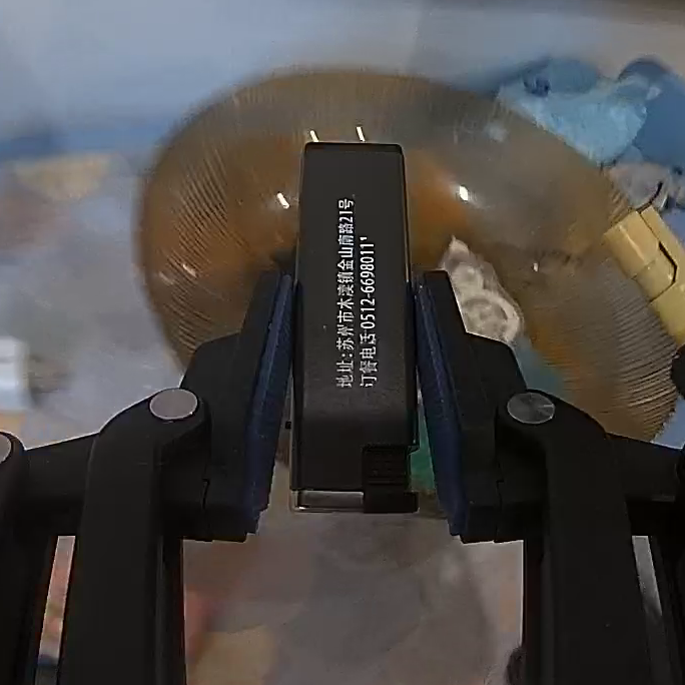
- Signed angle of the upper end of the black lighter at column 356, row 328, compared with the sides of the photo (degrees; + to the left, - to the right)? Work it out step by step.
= Ends: upper column 357, row 141; lower column 355, row 514
Result: 0
